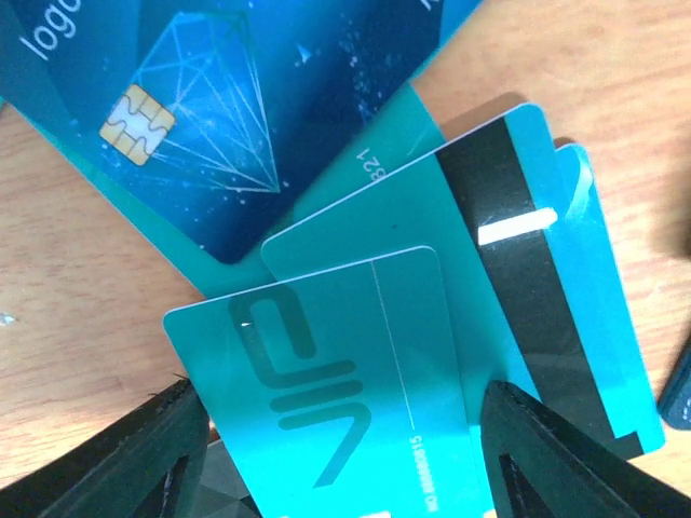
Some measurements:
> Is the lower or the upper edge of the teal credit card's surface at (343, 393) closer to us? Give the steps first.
Normal (right, down, forward): (0.04, 0.39, -0.92)
Result: Upper.
